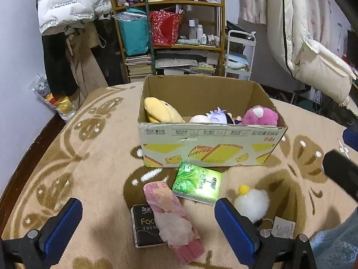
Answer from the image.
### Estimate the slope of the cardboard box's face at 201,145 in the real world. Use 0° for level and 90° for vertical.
88°

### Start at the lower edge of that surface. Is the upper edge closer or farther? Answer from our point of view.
closer

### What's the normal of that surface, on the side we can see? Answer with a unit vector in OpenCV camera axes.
(0.07, 0.75, -0.66)

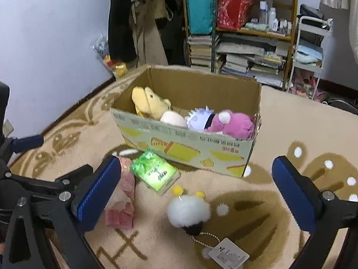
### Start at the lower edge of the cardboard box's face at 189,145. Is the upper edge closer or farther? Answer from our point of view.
closer

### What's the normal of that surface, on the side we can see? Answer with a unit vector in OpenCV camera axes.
(-0.37, 0.75, -0.55)

